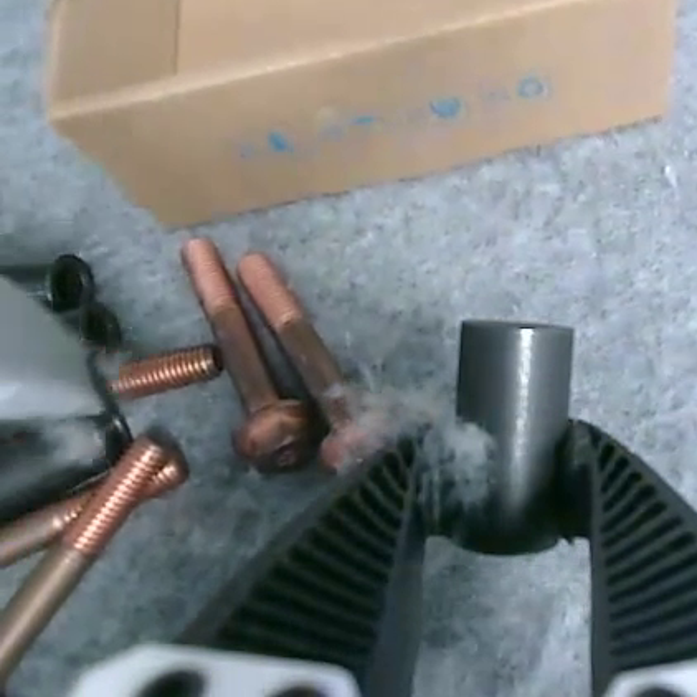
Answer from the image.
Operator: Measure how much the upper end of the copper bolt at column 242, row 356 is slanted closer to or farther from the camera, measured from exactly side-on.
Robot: 40° farther
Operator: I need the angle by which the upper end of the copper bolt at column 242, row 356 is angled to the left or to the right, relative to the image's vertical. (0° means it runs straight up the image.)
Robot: 22° left
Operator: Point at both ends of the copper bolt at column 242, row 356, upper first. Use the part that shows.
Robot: column 193, row 239 and column 289, row 470
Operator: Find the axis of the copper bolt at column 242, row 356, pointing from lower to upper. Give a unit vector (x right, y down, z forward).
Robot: x=-0.36, y=-0.72, z=0.59
